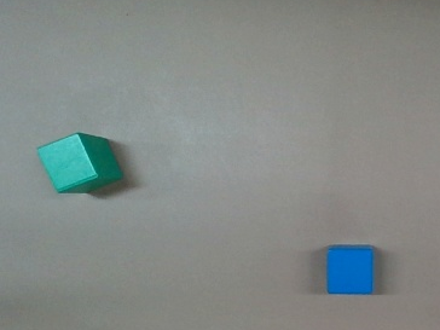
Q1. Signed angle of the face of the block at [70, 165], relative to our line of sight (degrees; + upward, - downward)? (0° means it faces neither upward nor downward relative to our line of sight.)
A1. 5

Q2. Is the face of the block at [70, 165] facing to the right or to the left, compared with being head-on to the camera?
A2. left

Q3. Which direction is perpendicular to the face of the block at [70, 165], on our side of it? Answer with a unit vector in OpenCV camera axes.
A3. (-0.31, -0.09, -0.95)

